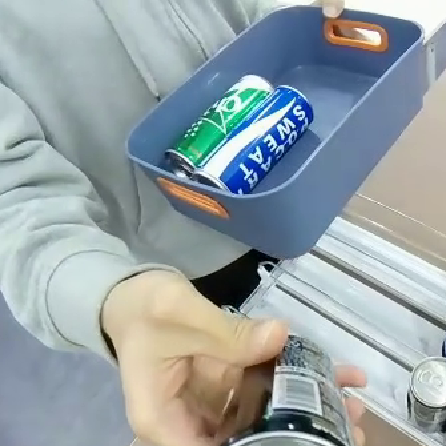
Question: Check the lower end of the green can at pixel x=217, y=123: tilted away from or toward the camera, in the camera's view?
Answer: Toward the camera.

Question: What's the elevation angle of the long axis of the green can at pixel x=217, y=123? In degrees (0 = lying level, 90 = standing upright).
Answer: 4°.

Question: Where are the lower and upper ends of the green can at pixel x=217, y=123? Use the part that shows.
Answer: x=173, y=170 and x=263, y=77

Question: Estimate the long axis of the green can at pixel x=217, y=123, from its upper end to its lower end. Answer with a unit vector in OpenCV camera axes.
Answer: x=-0.63, y=0.74, z=-0.24

